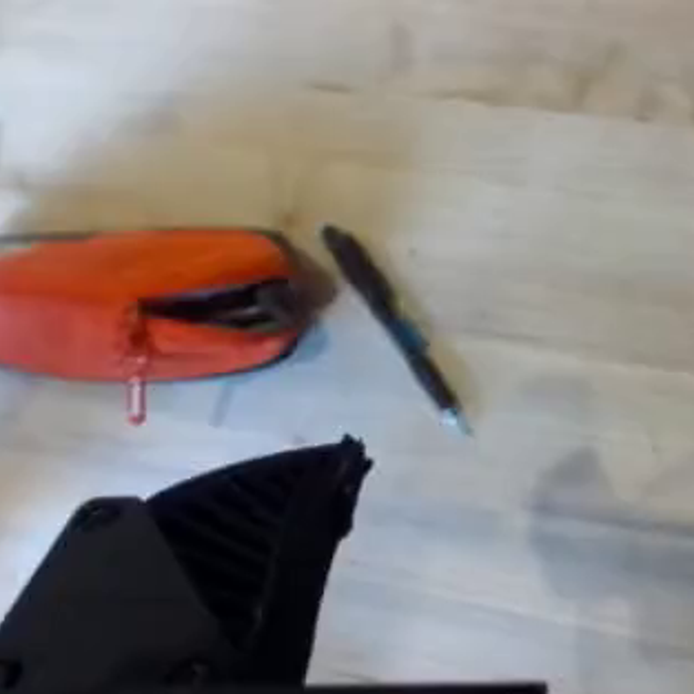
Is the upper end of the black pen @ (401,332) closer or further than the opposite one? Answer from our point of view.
further
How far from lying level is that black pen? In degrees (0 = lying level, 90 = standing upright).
0°
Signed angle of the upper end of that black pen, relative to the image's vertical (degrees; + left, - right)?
33
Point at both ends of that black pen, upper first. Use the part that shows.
(331,224) and (468,435)
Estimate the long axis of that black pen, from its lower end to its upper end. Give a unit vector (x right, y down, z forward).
[-0.50, -0.81, 0.31]
